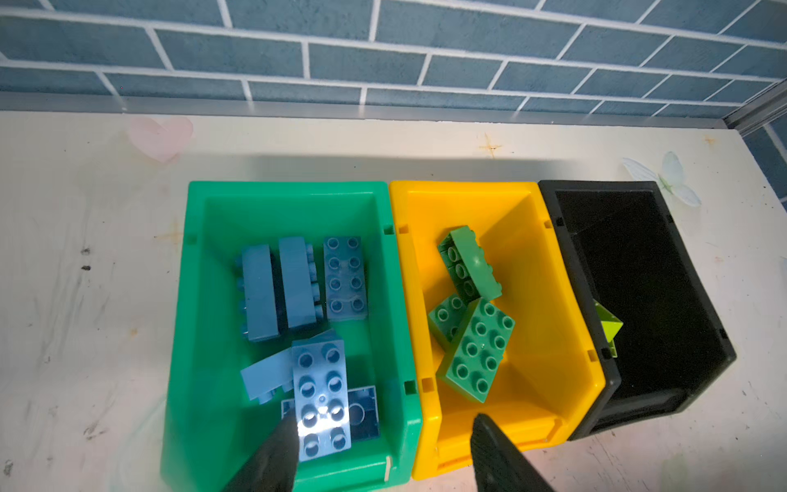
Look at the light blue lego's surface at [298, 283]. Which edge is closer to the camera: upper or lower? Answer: the lower edge
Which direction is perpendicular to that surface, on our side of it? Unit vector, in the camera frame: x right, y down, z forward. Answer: x=0.21, y=-0.39, z=-0.90
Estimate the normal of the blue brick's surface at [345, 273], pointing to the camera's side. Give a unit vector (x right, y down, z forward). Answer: x=0.22, y=-0.35, z=-0.91
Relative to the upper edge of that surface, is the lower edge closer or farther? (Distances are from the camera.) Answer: closer
